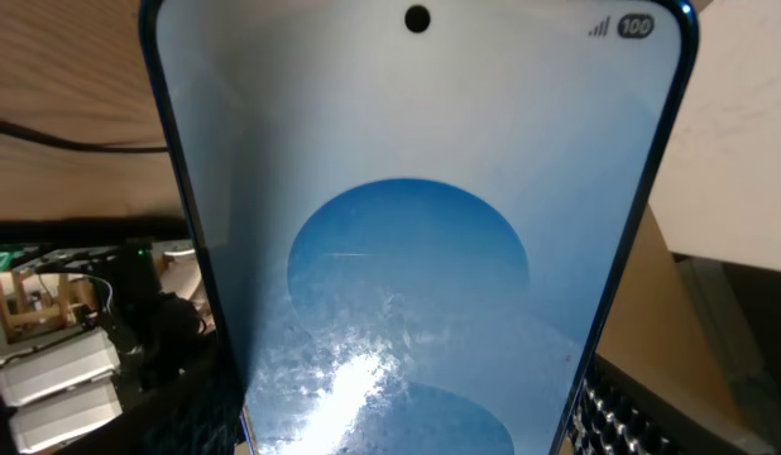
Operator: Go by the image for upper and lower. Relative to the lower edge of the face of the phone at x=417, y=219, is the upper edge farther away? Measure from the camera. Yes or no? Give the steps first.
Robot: Normal (right, down, forward): [-0.05, 0.43, -0.90]
Result: no
